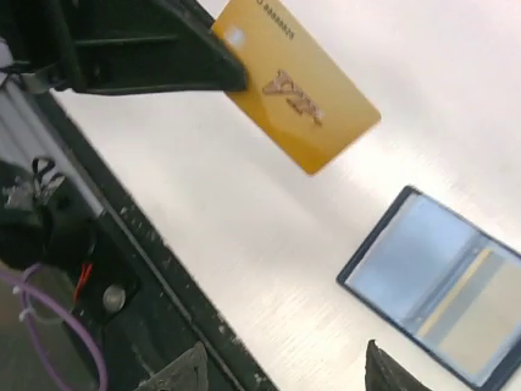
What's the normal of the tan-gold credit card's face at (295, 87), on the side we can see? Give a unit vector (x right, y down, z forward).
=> x=-0.32, y=0.44, z=-0.84
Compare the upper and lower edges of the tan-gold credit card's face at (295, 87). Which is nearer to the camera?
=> Upper.
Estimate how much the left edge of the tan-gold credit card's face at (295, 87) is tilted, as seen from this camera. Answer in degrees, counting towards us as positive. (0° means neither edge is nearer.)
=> -16
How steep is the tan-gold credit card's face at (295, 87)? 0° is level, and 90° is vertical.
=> 45 deg.
